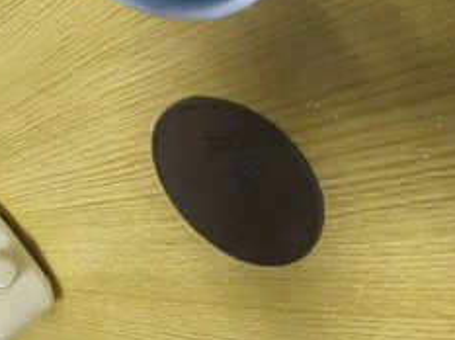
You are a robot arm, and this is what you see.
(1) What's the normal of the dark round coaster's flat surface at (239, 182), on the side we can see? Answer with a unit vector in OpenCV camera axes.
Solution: x=-0.52, y=0.49, z=-0.71
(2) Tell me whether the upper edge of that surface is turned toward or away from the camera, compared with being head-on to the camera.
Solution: Toward the camera.
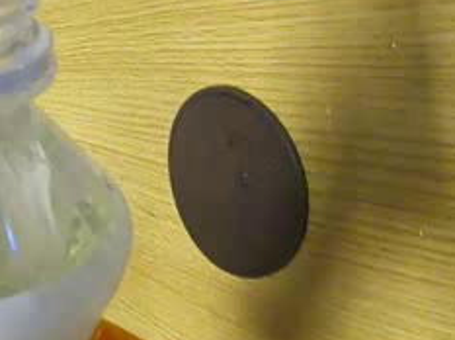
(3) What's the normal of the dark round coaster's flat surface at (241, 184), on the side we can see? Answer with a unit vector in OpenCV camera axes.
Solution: x=-0.73, y=0.20, z=-0.66
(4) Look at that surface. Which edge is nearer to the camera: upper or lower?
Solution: The upper edge.
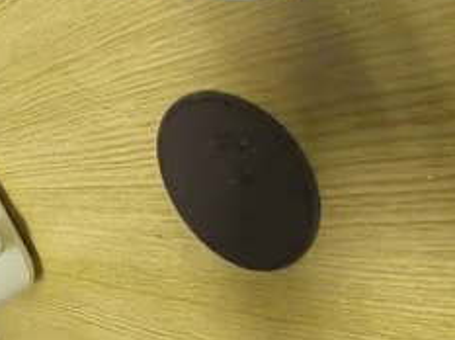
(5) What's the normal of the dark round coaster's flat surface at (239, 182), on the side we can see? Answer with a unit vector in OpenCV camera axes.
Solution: x=-0.57, y=0.40, z=-0.72
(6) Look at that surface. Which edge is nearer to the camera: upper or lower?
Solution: The upper edge.
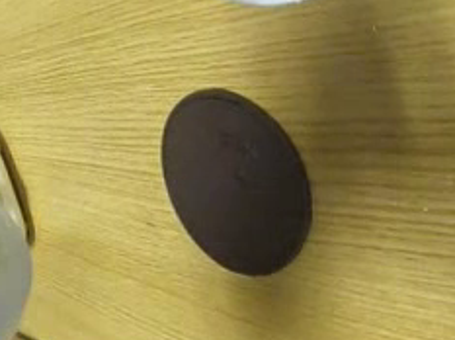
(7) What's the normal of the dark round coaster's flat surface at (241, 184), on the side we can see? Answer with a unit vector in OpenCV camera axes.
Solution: x=-0.65, y=0.31, z=-0.69
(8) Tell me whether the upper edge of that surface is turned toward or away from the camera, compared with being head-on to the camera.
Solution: Toward the camera.
